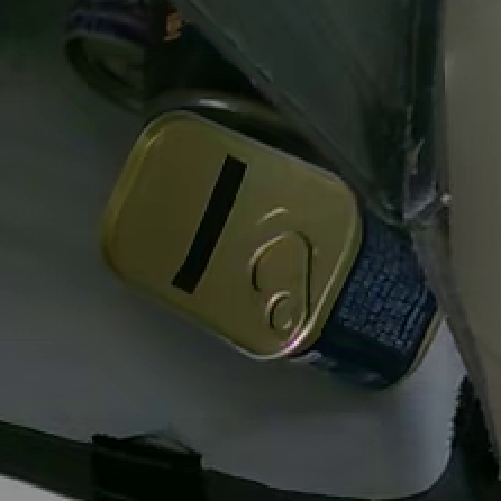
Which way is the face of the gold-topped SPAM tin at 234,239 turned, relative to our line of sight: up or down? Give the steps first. Normal (right, down, forward): x=-0.69, y=-0.34, z=-0.64
Result: Up
